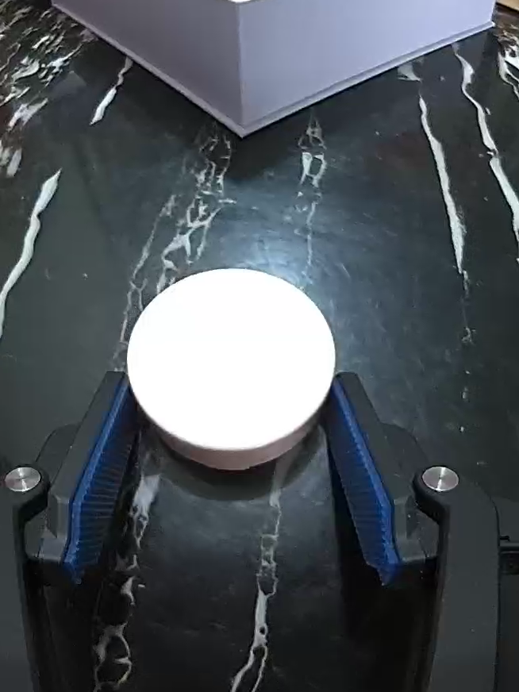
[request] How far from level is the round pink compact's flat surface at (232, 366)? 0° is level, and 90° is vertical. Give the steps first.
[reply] Normal (right, down, forward): (0.04, -0.43, -0.90)
Up: (0.01, -0.46, -0.89)
Result: 2°
